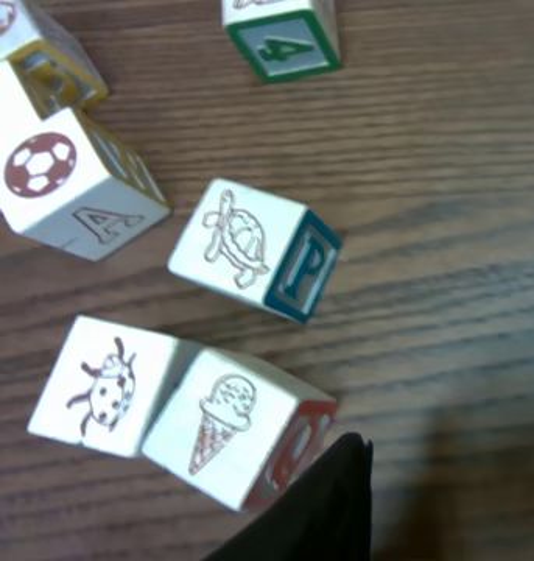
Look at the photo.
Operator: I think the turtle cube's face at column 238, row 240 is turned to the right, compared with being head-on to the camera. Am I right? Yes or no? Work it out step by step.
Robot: Normal (right, down, forward): [-0.45, -0.27, -0.85]
Result: No
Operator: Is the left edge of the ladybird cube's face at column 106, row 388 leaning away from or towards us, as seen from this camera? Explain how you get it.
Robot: Normal (right, down, forward): [-0.44, -0.27, -0.85]
Result: Away from us
